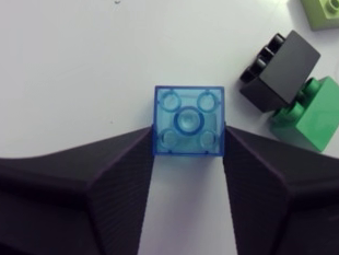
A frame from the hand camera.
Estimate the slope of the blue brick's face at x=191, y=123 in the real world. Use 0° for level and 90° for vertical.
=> 6 deg
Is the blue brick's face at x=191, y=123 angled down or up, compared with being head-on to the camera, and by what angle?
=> 1 deg up
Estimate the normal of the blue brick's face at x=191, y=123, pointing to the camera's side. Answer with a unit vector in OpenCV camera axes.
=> [-0.11, 0.01, -0.99]
